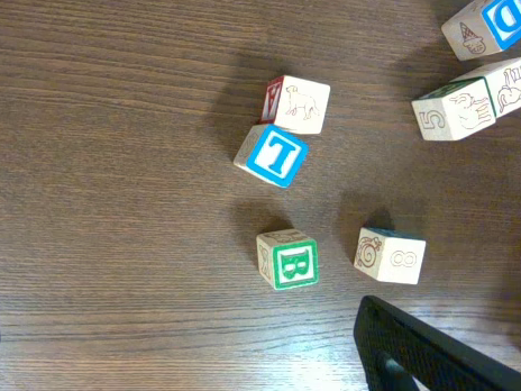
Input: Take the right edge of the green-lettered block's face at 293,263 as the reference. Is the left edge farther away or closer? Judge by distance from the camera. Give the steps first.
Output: Normal (right, down, forward): [0.30, 0.13, -0.94]
Result: closer
